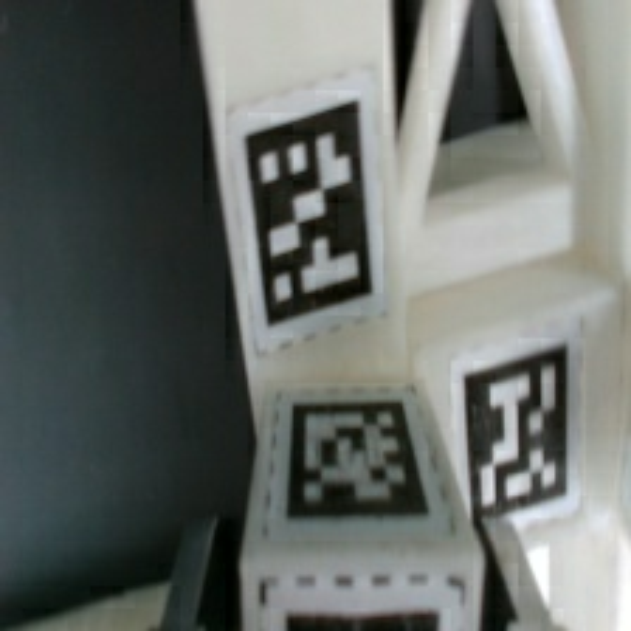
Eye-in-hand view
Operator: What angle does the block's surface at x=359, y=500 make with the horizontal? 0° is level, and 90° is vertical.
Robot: 87 deg
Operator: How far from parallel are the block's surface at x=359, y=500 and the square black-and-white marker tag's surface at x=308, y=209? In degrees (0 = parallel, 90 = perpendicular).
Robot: 88 deg
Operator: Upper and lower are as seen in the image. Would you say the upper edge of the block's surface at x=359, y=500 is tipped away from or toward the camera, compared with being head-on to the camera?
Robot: Away
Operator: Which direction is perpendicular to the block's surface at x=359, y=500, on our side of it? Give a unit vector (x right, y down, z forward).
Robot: (-0.02, -0.91, -0.40)
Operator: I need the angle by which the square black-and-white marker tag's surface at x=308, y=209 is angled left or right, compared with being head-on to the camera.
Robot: Right by 1 deg
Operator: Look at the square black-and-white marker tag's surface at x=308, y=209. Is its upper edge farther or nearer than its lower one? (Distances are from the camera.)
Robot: Nearer
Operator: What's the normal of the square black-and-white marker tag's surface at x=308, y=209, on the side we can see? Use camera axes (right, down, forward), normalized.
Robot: (0.03, 0.37, -0.93)
